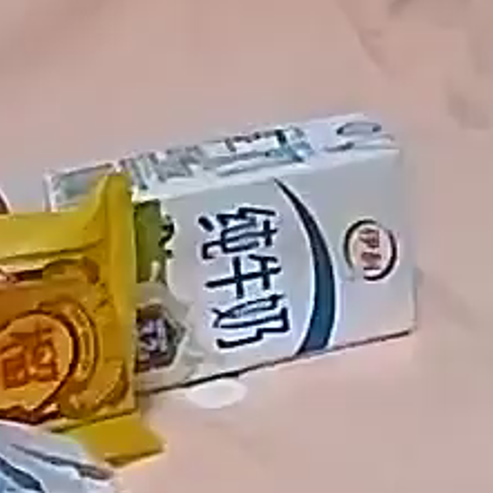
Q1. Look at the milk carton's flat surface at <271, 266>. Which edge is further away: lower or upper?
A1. Lower

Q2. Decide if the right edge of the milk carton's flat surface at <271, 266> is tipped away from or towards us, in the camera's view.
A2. Away

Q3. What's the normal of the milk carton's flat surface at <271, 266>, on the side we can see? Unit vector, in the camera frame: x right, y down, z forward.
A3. (0.22, 0.37, -0.90)

